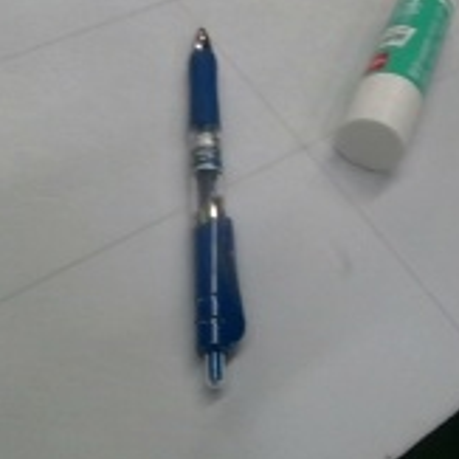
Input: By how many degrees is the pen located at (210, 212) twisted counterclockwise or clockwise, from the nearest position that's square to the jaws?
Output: 4 deg CCW
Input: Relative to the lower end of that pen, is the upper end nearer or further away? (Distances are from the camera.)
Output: further away
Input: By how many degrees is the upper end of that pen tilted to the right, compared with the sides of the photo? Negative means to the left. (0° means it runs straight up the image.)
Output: -4
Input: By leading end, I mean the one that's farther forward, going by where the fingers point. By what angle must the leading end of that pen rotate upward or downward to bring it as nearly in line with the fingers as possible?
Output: turn it 46 deg down
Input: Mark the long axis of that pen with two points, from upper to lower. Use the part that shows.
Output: (198, 29) and (222, 386)
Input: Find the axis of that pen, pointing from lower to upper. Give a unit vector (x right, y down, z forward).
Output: x=-0.07, y=-0.86, z=0.50
